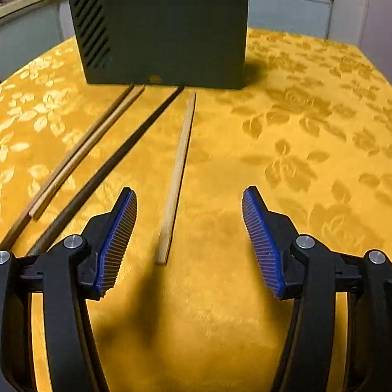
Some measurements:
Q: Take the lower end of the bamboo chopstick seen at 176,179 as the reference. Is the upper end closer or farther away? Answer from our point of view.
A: Farther away.
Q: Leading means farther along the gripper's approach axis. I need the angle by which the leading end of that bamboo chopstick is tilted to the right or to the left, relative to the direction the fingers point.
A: 7 deg right.
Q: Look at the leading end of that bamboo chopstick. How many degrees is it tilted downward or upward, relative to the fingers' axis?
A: 23 deg up.
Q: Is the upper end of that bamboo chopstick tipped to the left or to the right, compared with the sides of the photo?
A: Right.
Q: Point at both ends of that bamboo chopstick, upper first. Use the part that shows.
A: 193,93 and 160,264
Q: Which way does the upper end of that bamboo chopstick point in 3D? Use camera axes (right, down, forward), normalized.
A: x=0.09, y=-0.79, z=0.61
